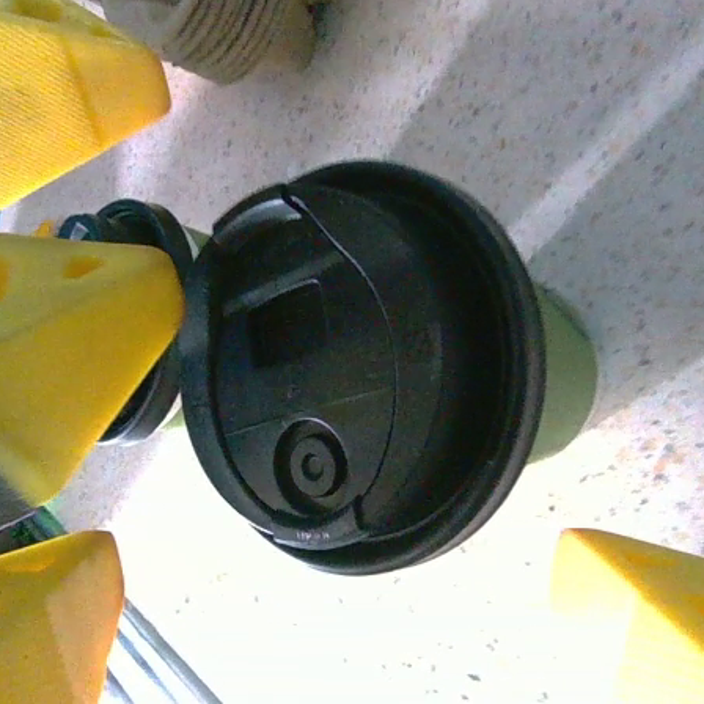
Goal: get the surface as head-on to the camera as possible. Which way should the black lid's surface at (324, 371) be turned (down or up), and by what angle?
turn it 1 degree down
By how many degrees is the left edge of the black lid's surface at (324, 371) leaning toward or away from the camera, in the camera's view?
40 degrees away
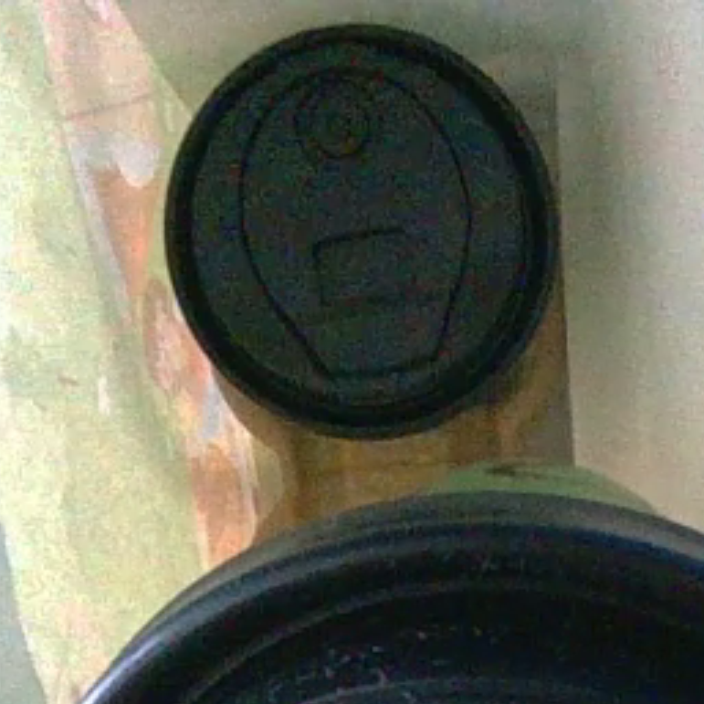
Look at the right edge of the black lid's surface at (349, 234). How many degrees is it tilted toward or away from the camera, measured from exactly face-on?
5 degrees toward
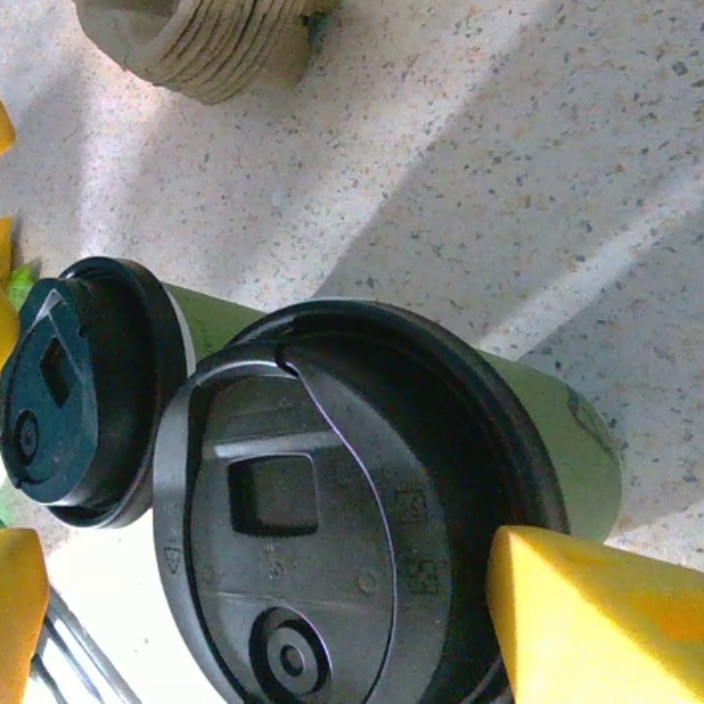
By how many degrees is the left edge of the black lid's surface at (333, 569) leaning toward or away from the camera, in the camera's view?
40 degrees away
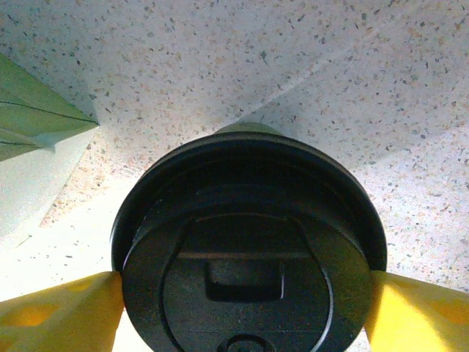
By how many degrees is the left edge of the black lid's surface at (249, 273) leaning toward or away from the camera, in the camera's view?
0 degrees
